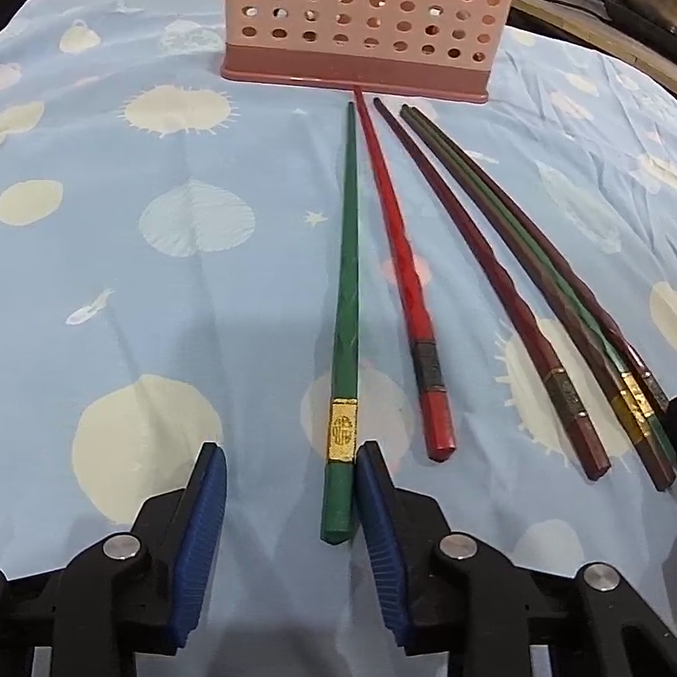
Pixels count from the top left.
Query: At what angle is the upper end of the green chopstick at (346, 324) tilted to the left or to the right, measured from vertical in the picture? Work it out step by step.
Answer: Ends: upper (351, 103); lower (333, 544)
Result: 2° right.
